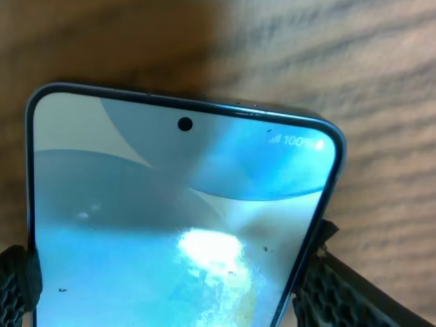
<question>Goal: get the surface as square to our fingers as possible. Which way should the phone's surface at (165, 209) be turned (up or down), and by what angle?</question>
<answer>Turn it 6 deg down</answer>
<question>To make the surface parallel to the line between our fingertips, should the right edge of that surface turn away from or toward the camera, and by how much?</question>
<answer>Turn it 3 deg away from the camera</answer>
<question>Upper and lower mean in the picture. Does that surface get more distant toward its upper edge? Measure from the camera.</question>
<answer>No</answer>
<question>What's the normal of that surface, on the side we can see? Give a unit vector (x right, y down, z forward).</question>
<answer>[0.13, 0.38, -0.91]</answer>
